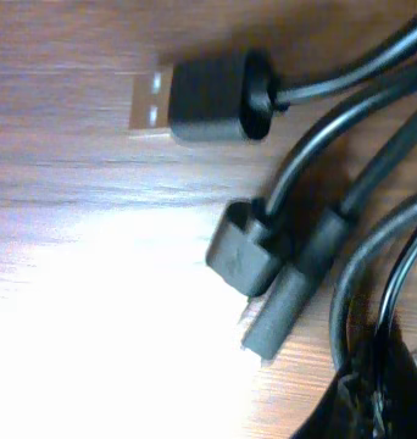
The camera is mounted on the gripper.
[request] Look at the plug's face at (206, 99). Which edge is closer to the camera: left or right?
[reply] The right edge.
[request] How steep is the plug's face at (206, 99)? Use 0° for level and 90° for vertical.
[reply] 25 degrees.
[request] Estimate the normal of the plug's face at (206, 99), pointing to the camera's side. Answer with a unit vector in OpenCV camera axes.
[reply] [-0.63, -0.01, -0.78]
